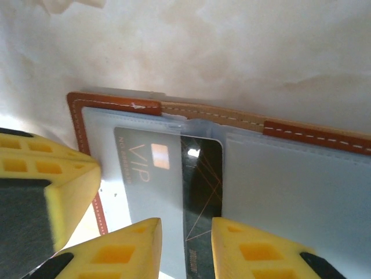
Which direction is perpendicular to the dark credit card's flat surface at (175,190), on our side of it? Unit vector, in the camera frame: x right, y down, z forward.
[-0.47, 0.36, -0.81]

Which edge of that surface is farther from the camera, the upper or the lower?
Lower

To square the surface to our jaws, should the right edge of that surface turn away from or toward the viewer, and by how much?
Turn it away from the viewer by 28°

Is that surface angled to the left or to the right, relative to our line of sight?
Left

